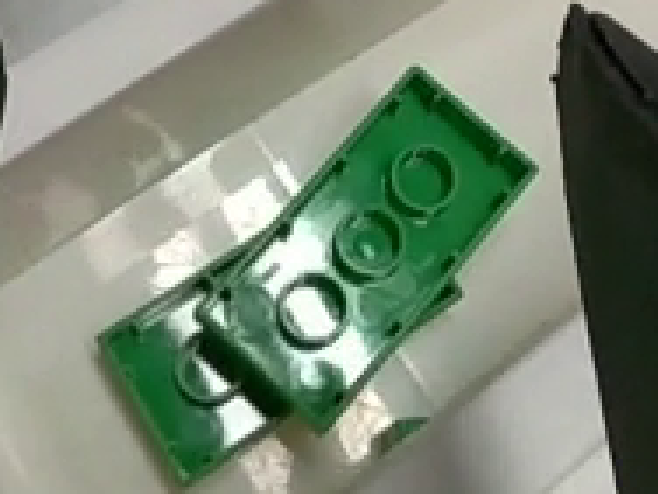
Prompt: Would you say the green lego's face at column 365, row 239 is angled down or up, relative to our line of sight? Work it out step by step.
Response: Normal (right, down, forward): [0.12, -0.22, -0.97]
Result: up

